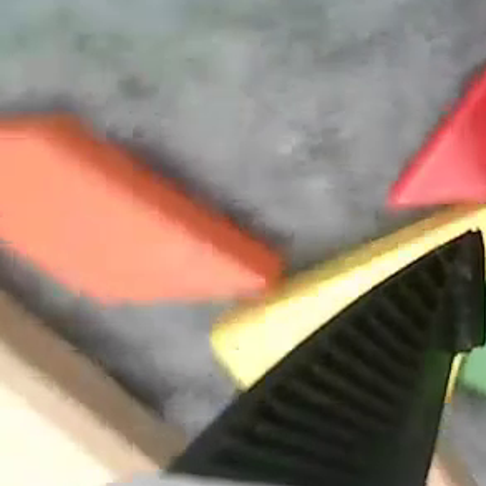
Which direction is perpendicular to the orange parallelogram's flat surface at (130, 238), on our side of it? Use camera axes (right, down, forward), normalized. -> (-0.38, 0.62, -0.69)
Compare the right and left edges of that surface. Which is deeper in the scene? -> the left edge
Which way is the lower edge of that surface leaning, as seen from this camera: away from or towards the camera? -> away from the camera
